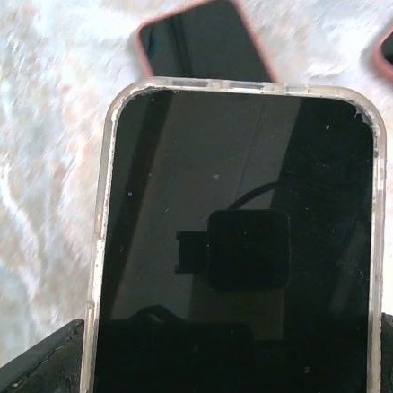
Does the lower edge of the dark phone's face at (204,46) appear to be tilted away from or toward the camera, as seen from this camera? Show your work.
Normal (right, down, forward): x=-0.11, y=-0.27, z=-0.96
Result: Toward.
